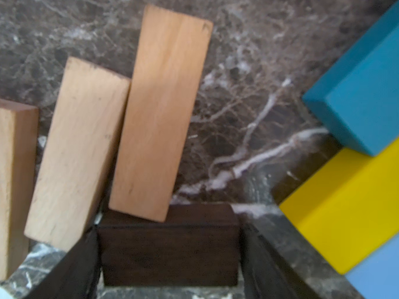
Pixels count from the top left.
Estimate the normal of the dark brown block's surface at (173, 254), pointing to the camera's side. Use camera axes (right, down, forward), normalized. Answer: (0.10, 0.26, -0.96)
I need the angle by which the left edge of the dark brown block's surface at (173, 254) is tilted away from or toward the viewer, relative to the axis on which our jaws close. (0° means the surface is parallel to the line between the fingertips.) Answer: away by 2°
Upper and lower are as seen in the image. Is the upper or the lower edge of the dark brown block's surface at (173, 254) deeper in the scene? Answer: lower
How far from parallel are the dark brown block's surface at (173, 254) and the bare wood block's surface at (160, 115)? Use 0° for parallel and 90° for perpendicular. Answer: 2°
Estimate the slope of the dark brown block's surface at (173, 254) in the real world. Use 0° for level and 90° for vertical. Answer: 2°
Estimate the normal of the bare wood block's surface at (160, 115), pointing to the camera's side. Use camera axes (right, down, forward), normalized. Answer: (0.11, 0.29, -0.95)
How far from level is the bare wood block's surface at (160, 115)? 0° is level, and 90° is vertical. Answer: 0°
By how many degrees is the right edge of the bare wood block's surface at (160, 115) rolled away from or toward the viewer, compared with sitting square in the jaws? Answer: toward by 2°
